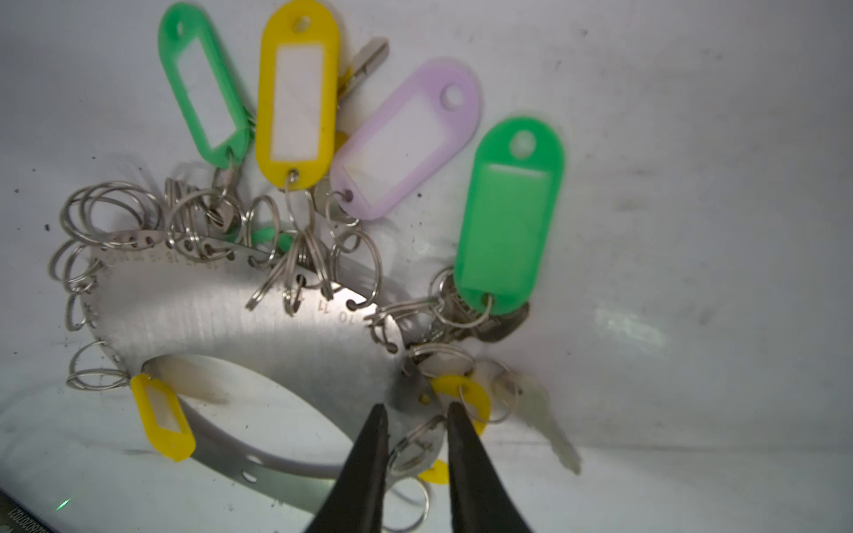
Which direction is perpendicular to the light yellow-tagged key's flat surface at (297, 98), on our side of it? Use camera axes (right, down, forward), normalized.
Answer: (-0.15, 0.07, -0.99)
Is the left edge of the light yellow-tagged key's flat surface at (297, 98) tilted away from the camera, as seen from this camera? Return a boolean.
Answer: true
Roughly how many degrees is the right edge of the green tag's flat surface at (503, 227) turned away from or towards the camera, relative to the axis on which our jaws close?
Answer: towards by 17°
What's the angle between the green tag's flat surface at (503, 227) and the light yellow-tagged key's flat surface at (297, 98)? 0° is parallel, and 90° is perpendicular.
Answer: 11°
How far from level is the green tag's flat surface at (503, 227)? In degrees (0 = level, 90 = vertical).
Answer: 4°
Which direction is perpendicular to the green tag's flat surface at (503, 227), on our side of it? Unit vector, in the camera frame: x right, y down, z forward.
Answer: (-0.25, 0.23, -0.94)
